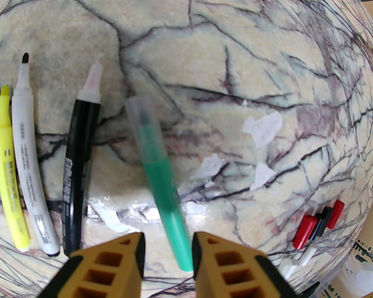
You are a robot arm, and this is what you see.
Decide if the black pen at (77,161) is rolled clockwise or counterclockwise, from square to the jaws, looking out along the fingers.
CW

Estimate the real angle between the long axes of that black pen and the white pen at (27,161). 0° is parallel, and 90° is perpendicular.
15°

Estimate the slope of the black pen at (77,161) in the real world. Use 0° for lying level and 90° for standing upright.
1°

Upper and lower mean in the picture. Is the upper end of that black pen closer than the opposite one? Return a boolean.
true

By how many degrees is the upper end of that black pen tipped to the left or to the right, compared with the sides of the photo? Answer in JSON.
{"direction": "right", "degrees": 7}

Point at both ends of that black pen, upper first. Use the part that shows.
(97,64) and (73,257)

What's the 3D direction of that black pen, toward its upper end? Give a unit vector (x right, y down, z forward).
x=0.25, y=-0.96, z=-0.13

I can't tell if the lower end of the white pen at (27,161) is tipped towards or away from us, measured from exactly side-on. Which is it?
away

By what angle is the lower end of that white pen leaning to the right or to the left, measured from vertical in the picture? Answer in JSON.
{"direction": "right", "degrees": 9}

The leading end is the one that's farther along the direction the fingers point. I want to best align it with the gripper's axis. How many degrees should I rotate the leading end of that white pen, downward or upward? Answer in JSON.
{"turn": "down", "degrees": 73}

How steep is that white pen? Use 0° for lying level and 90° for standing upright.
2°

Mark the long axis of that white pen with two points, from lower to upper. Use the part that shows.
(55,255) and (24,62)

